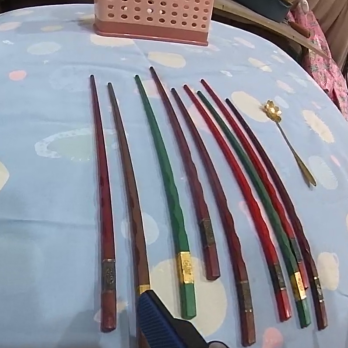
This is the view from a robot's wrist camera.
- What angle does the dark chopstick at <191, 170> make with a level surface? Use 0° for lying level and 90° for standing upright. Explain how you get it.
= Ends: lower <214, 280>; upper <150, 66>
Axis, upper to lower (right, down, forward): [0.19, 0.77, -0.61]
Up: [0.29, -0.64, -0.71]
Result: 0 degrees
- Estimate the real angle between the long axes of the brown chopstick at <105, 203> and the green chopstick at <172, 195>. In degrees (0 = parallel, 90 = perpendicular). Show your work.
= Ends: lower <108, 332>; upper <91, 75>
Axis, upper to lower (right, down, forward): [0.21, 0.77, -0.61]
Other ends: upper <135, 75>; lower <189, 319>
Other axis, lower to upper: [-0.20, -0.76, 0.61]
Result: 1 degree
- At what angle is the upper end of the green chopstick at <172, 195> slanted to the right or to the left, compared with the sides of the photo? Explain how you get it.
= Ends: upper <135, 75>; lower <189, 319>
Result: To the left by 12 degrees
